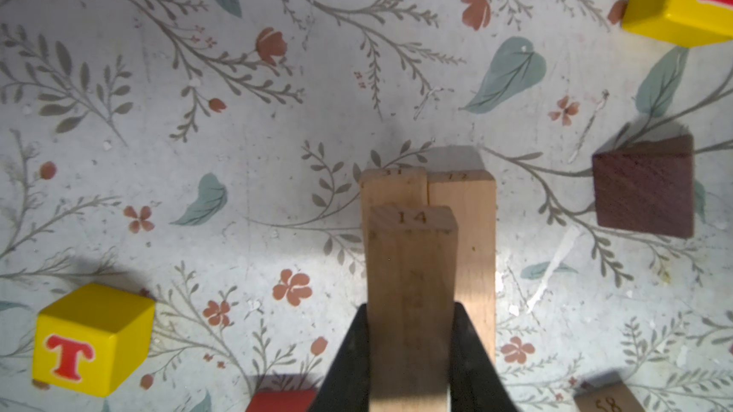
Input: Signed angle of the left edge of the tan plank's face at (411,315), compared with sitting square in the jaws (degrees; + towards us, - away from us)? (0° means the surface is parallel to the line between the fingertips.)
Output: 0
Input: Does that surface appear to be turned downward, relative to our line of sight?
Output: Yep.
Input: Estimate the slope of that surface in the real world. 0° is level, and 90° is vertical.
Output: 3 deg.
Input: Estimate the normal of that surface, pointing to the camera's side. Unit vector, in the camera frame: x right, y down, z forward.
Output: [-0.13, 0.38, -0.91]
